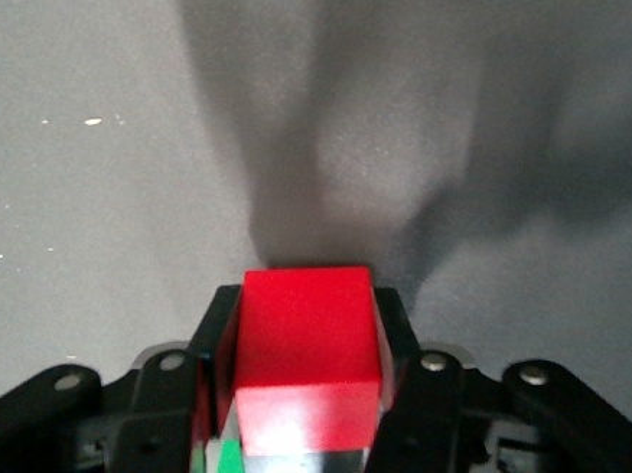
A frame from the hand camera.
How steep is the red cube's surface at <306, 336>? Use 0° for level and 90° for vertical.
85 degrees

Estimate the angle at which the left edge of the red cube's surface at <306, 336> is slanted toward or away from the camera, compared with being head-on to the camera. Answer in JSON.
{"direction": "none", "degrees": 0}

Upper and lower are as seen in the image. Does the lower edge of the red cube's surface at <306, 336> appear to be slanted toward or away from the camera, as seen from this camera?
toward

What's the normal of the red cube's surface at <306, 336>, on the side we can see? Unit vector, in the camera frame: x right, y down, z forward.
x=0.02, y=-0.68, z=-0.74

